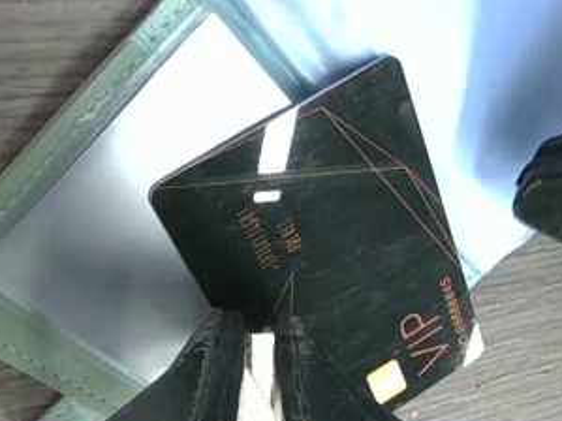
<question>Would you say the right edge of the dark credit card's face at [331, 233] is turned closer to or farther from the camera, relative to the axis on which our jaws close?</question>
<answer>Farther.</answer>
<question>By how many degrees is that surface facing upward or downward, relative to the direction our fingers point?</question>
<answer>25° up.</answer>
